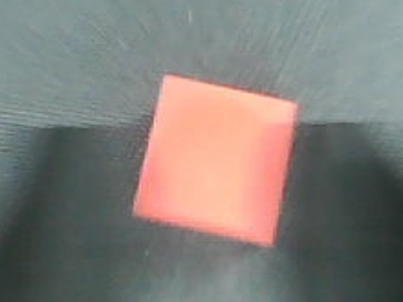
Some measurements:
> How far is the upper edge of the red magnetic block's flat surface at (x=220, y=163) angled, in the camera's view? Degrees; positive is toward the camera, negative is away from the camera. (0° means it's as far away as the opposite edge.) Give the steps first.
Normal (right, down, forward): (0.02, -0.16, -0.99)
Result: -8
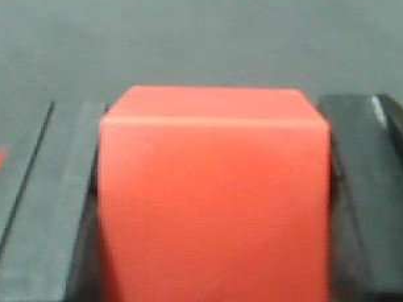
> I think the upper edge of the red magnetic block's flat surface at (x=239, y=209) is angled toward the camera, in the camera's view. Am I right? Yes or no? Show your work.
Normal (right, down, forward): (-0.01, 0.21, -0.98)
Result: yes
